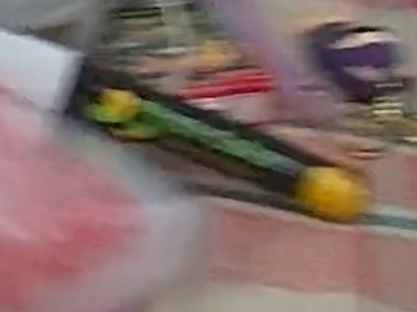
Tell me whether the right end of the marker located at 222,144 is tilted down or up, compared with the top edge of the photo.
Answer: Down.
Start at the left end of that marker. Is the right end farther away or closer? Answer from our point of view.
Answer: Farther away.
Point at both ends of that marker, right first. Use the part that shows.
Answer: 367,207 and 75,83
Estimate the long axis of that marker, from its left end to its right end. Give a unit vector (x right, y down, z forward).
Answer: (0.91, 0.37, 0.20)
